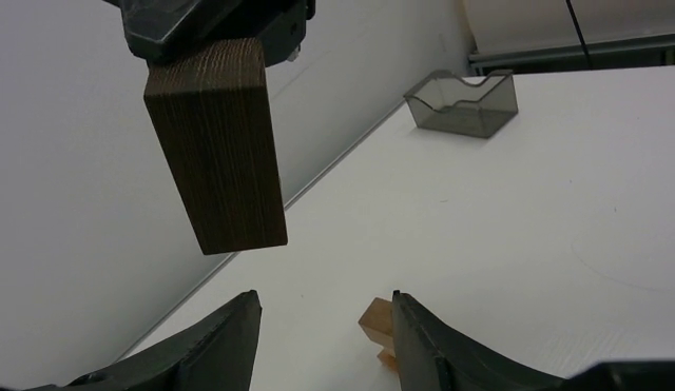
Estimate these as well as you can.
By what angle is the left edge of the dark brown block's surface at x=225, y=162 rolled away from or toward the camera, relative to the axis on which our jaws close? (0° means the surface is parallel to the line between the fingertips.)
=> toward by 8 deg
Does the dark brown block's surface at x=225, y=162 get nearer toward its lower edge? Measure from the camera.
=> no
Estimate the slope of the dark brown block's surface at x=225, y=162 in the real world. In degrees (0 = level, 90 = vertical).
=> 80 deg
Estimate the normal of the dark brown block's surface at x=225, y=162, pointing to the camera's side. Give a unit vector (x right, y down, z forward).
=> [0.14, 0.62, -0.77]
